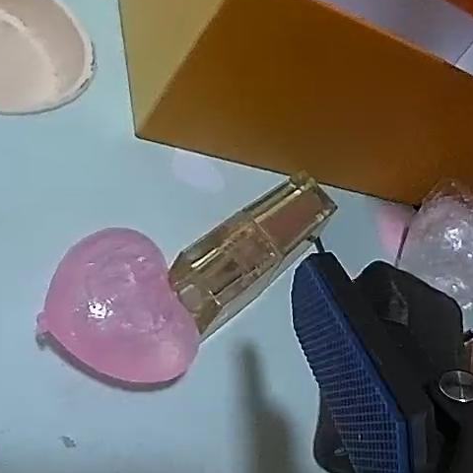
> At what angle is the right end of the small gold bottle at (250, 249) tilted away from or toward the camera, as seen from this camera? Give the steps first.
Ends: right (319, 185); left (178, 311)
Axis, left to right (right, down, forward): [0.56, -0.47, 0.68]
Result: 44° away
